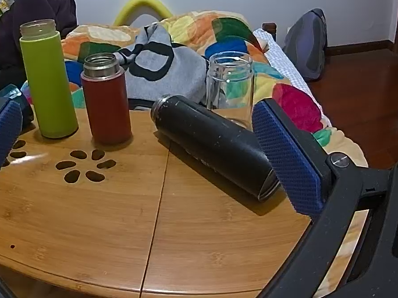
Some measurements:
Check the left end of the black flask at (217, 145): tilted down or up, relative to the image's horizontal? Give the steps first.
Ends: left (156, 100); right (279, 186)
Result: Up.
